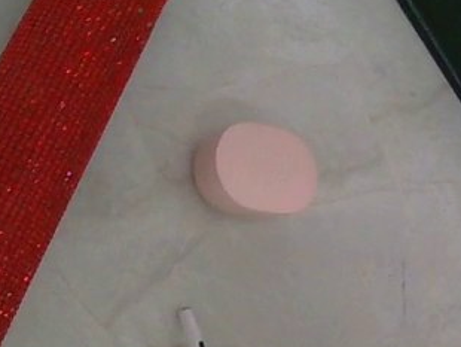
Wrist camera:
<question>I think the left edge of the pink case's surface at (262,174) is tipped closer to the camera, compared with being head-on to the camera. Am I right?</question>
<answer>yes</answer>
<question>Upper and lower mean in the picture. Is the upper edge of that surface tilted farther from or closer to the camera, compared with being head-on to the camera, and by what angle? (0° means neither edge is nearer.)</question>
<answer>14° farther from the camera</answer>
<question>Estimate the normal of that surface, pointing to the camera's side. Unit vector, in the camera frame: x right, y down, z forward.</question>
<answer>x=0.57, y=-0.19, z=-0.80</answer>
